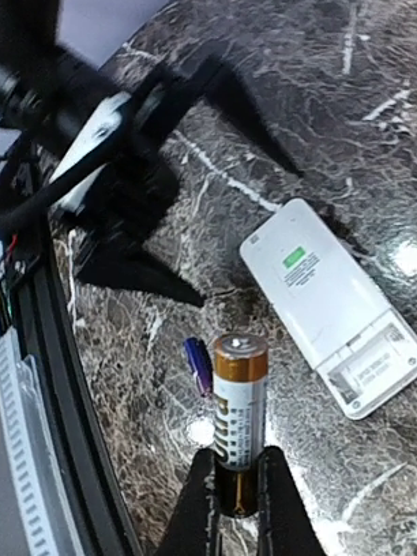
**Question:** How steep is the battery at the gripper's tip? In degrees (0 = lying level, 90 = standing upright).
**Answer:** 32 degrees.

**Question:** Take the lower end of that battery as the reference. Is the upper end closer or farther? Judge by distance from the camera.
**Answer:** Closer.

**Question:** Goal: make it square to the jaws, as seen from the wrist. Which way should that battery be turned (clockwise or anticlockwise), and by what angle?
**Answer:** Turn it 2 degrees anticlockwise.

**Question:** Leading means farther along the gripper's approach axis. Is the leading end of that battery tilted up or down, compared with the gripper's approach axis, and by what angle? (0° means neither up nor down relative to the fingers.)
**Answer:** 74 degrees up.

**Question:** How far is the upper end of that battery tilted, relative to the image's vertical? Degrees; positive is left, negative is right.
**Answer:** -2

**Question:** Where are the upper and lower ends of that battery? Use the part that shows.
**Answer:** (242, 334) and (234, 515)

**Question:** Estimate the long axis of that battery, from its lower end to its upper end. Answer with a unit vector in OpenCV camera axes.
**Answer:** [0.02, -0.96, -0.27]

